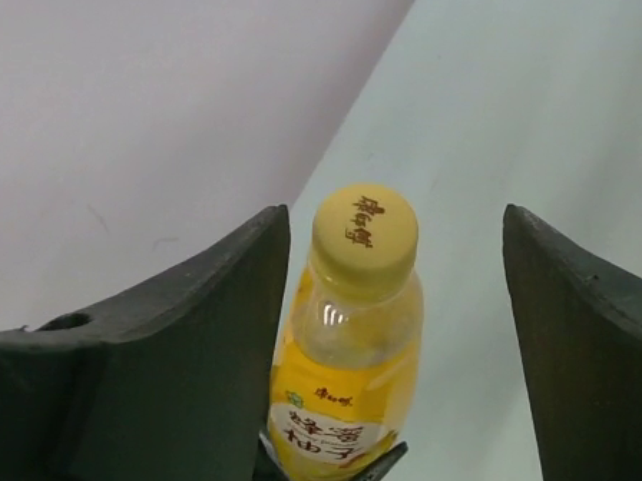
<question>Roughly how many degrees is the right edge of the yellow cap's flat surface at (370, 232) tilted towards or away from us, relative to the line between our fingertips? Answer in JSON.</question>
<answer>{"direction": "away", "degrees": 8}</answer>
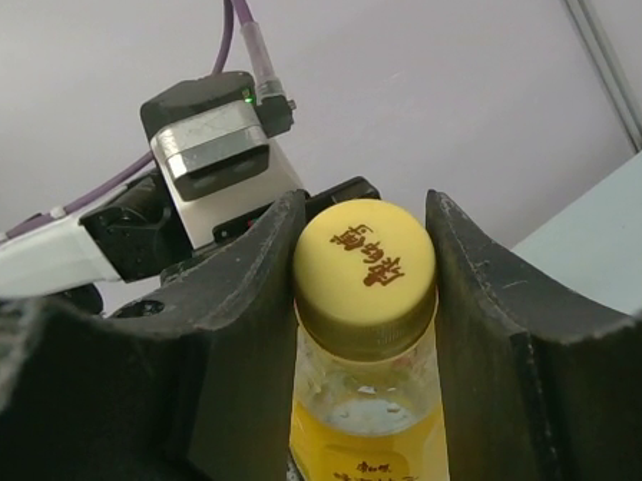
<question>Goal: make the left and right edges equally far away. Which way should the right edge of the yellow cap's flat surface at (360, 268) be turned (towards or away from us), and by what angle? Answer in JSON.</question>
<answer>{"turn": "away", "degrees": 6}</answer>
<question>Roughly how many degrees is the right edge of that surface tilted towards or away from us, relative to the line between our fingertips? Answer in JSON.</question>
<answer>{"direction": "towards", "degrees": 4}</answer>
